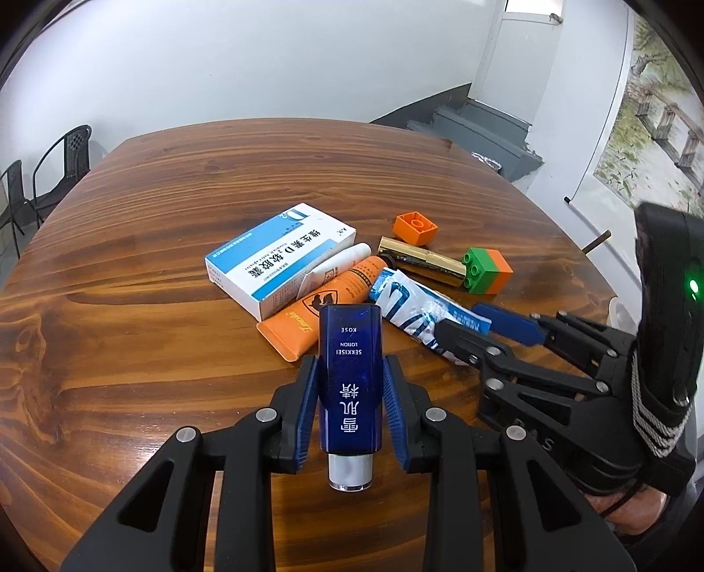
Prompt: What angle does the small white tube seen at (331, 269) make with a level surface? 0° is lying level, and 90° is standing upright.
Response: 2°

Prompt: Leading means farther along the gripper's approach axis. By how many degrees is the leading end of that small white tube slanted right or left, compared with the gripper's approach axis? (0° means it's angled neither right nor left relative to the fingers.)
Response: 46° right

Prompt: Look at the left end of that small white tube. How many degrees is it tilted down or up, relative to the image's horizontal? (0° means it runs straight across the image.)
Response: 32° down

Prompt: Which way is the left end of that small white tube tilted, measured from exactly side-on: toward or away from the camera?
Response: toward the camera

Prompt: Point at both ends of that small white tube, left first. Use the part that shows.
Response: (293, 293) and (368, 245)

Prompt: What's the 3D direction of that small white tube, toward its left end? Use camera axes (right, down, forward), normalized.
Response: (-0.66, 0.48, -0.57)

